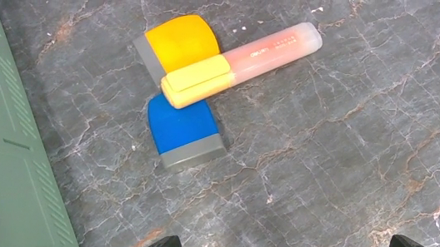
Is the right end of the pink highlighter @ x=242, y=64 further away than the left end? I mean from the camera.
yes

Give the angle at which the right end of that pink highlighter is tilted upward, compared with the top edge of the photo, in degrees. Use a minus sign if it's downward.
23

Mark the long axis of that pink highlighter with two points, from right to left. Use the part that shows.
x=319, y=32 and x=165, y=97

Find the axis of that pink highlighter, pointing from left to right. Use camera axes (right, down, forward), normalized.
(0.88, -0.42, 0.23)

